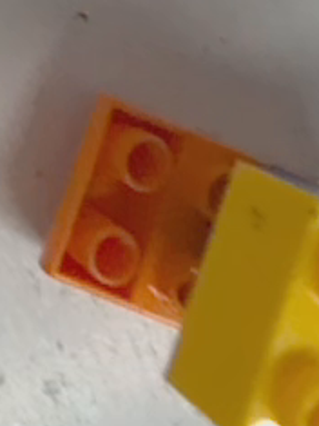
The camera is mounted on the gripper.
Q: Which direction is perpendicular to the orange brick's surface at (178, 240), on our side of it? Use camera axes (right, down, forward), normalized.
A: (0.25, 0.17, -0.95)
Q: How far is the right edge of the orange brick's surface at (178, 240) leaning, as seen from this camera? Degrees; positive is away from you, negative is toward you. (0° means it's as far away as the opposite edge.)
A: 16
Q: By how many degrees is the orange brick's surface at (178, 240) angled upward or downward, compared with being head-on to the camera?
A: down by 11 deg
